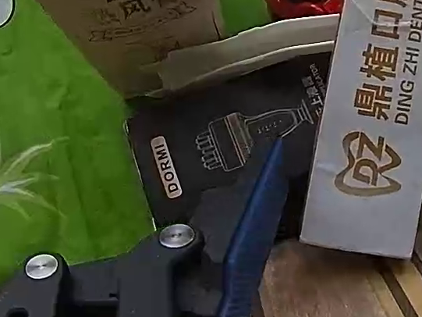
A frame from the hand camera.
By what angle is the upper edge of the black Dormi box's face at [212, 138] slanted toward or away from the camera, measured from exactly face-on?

15° away

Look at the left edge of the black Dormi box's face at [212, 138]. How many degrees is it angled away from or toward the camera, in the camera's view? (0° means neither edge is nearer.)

12° away

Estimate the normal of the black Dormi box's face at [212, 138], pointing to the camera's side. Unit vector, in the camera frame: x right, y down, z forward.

(-0.21, -0.22, -0.95)

